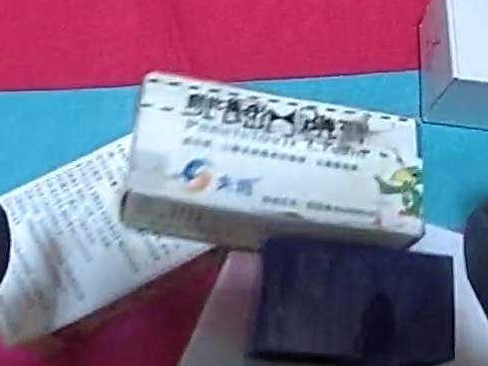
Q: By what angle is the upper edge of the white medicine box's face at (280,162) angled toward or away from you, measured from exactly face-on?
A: 23 degrees away.
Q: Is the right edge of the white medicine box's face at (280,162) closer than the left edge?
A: No.
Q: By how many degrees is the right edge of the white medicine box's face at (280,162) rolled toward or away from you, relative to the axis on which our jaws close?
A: 11 degrees away.
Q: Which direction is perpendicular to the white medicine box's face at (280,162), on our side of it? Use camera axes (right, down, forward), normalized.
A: [0.22, -0.35, -0.91]
